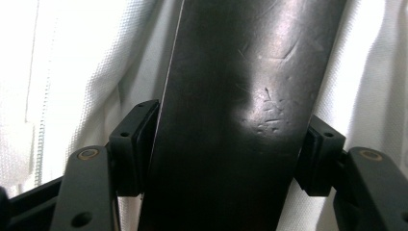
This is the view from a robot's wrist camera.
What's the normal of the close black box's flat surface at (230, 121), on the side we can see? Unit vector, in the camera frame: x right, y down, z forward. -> [-0.03, 0.14, -0.99]
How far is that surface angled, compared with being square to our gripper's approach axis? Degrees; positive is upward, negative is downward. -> 9
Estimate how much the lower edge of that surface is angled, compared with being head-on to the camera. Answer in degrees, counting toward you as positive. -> -10
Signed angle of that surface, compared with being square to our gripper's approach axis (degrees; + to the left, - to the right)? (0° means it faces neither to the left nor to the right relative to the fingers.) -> 2
